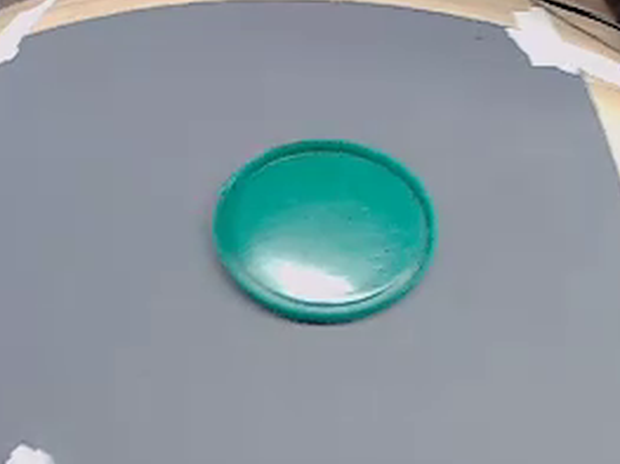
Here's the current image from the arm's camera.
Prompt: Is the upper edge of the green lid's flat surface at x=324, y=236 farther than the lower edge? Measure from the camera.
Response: Yes.

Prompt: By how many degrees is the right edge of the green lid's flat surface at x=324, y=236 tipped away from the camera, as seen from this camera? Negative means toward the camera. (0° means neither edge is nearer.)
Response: 1

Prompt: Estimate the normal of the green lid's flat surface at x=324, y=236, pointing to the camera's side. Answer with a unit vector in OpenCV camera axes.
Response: [0.00, -0.52, -0.85]

